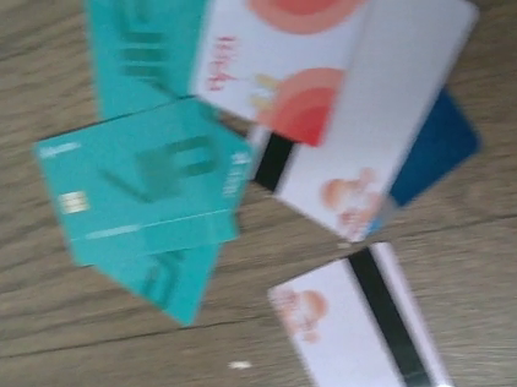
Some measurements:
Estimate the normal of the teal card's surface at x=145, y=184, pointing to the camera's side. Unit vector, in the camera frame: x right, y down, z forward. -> x=-0.50, y=0.10, z=-0.86
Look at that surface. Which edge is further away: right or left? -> left
